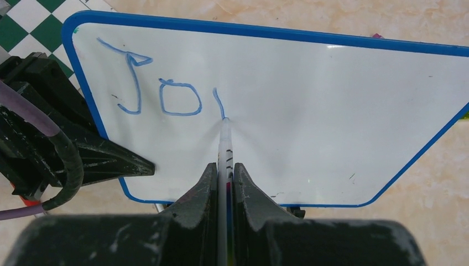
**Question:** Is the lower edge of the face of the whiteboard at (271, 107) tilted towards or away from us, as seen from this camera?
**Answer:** away

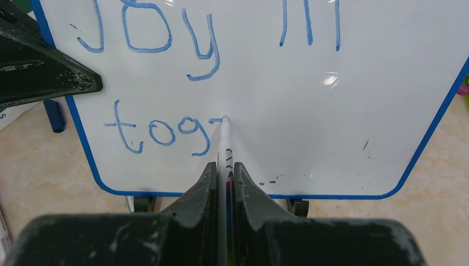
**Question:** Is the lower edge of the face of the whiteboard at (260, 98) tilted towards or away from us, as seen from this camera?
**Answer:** away

